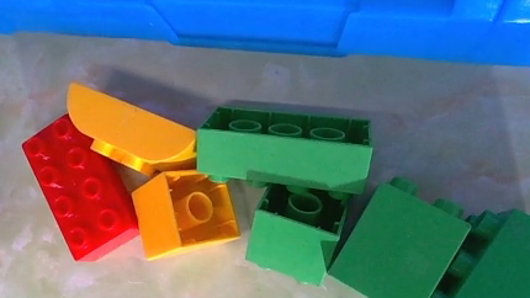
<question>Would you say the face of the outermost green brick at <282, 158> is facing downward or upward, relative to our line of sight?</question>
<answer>down</answer>
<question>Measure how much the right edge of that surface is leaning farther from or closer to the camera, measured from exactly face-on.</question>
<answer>7 degrees closer</answer>
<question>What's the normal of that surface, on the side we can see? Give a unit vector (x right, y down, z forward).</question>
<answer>(-0.15, 0.32, -0.94)</answer>
